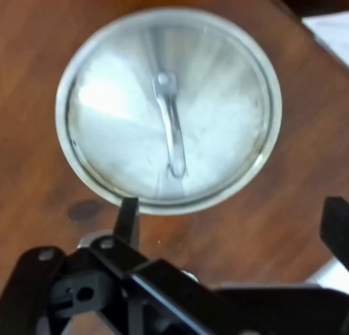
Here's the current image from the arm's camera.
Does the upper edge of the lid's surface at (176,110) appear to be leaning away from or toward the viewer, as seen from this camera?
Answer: Toward.
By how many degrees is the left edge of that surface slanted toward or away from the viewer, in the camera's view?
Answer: 7° toward.
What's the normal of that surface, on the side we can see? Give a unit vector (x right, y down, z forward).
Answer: [0.10, 0.53, -0.84]
